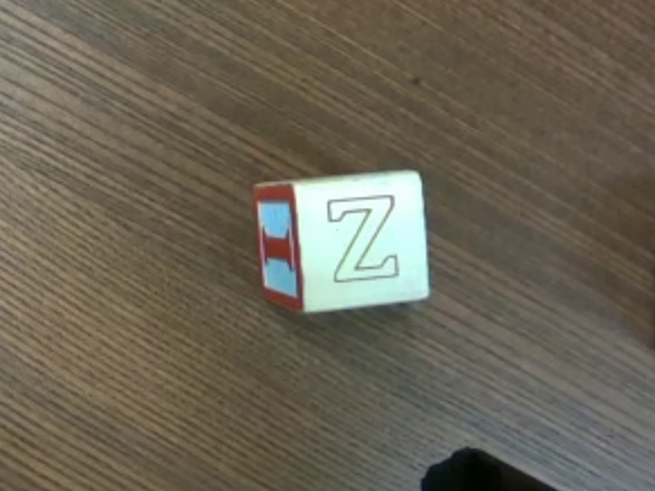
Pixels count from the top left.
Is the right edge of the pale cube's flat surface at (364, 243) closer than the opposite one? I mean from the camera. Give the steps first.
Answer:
Normal (right, down, forward): x=0.38, y=0.08, z=-0.92
Result: No
